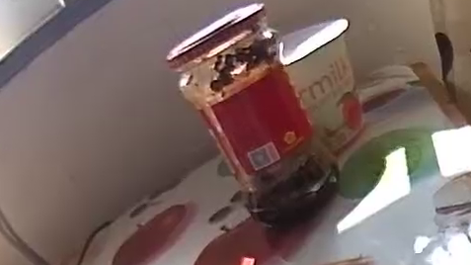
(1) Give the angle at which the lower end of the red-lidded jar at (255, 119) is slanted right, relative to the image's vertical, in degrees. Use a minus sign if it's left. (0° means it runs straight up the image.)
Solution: 26
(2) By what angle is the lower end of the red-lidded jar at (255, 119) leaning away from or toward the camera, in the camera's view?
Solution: 14 deg away
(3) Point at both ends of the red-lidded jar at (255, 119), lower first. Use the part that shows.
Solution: (305, 215) and (210, 23)
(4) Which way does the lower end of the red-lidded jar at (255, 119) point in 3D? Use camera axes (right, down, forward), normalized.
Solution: x=0.48, y=0.85, z=0.23
